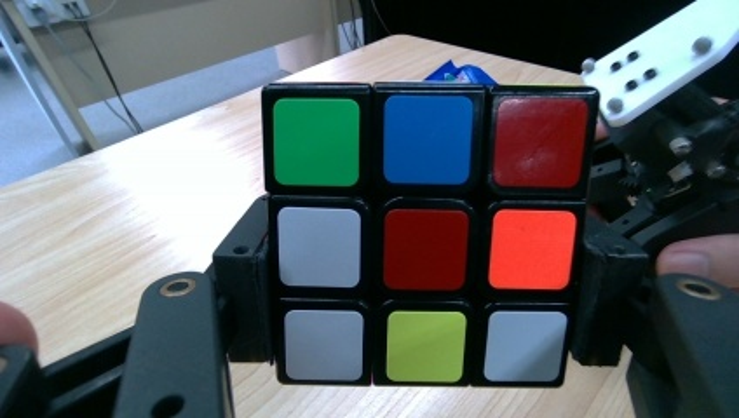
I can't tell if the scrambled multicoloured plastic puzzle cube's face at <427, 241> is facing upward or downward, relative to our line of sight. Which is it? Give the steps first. Normal (right, down, forward): (-0.06, 0.19, -0.98)
Result: down
